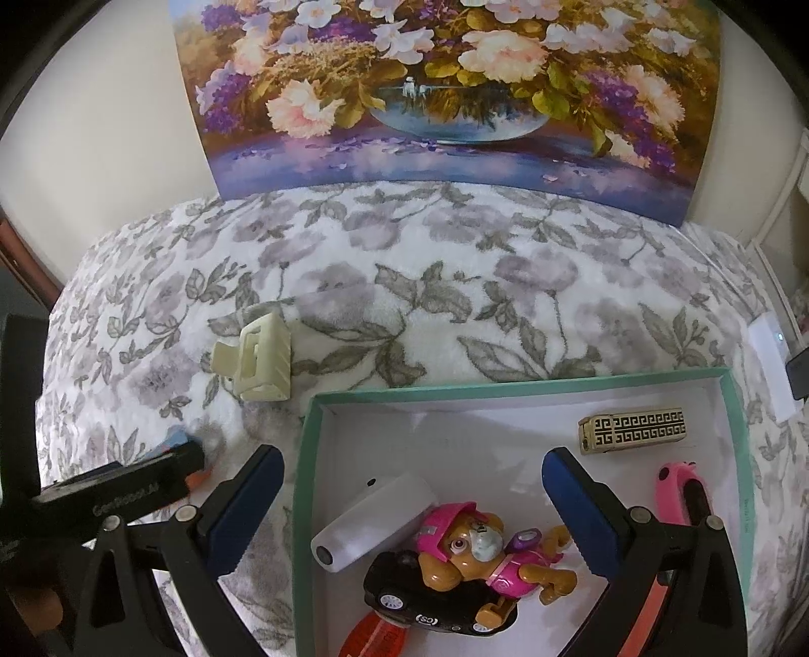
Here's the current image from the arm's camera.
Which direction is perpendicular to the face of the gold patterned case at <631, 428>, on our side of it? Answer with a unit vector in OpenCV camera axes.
(-0.08, -0.44, -0.89)
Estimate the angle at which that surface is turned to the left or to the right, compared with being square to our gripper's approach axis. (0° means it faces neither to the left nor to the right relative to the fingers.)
5° to the left
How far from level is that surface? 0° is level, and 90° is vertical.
6°
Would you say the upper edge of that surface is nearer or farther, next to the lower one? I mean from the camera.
farther
